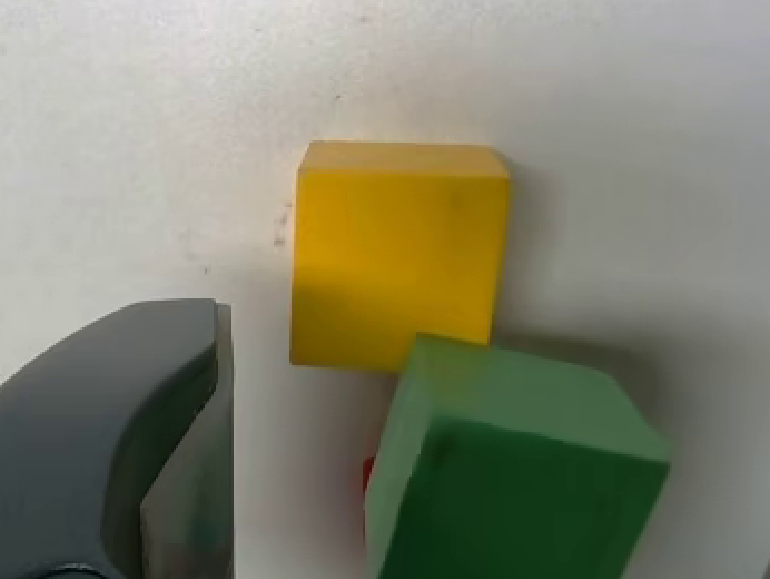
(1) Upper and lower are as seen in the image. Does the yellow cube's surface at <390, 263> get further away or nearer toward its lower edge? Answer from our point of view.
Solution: further away
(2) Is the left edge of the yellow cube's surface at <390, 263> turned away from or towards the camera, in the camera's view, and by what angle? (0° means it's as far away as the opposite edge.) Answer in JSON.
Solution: {"direction": "towards", "degrees": 3}
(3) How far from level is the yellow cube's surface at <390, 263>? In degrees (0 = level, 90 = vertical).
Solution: 2 degrees
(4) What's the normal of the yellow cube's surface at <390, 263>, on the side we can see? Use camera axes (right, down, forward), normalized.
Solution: (0.05, 0.27, -0.96)
